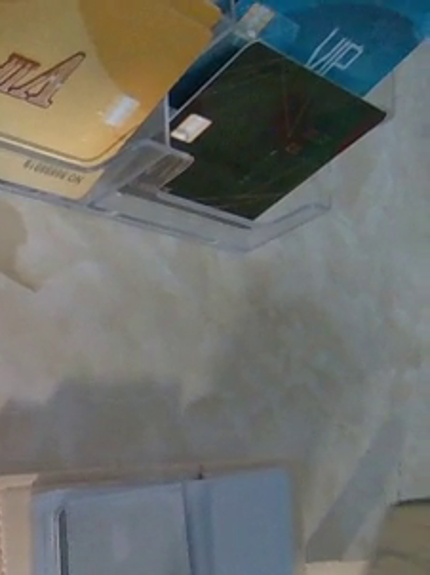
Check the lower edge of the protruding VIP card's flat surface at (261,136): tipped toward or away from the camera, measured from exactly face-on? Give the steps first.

Normal (right, down, forward): x=0.49, y=0.76, z=-0.43
Result: Away from the camera.

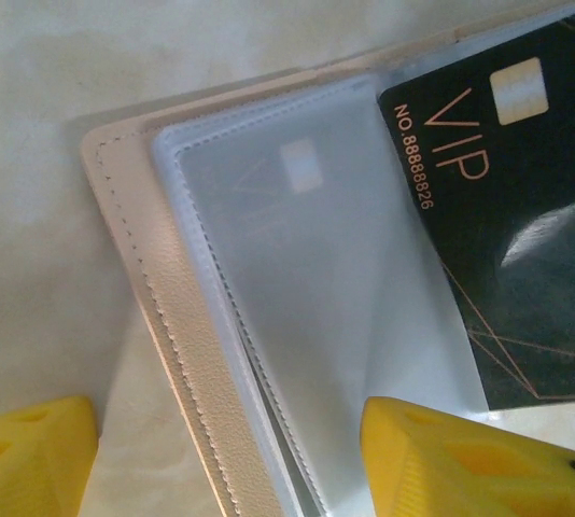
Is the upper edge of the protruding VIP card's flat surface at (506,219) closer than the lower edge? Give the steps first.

Normal (right, down, forward): x=-0.30, y=0.35, z=-0.89
Result: Yes.

